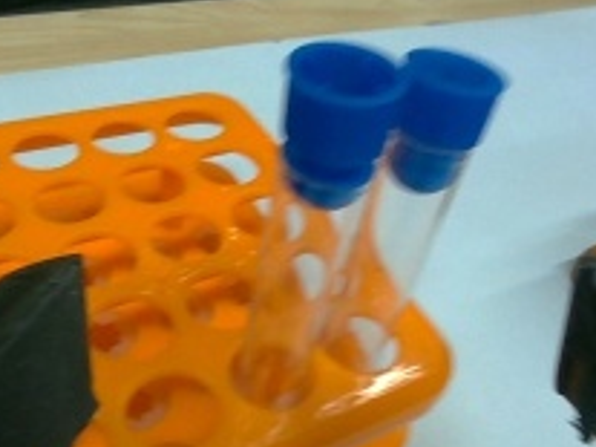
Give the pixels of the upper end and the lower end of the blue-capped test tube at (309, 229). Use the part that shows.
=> (358, 46) and (262, 404)
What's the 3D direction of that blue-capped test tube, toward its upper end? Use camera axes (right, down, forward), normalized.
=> x=0.18, y=-0.72, z=-0.67
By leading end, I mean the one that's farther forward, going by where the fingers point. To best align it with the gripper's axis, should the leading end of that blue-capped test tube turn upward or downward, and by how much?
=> turn it 60 deg up
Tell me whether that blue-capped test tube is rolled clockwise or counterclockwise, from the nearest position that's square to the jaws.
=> CW
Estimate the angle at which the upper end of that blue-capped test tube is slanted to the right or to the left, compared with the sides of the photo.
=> 15 deg right
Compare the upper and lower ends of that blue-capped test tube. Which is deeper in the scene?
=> lower
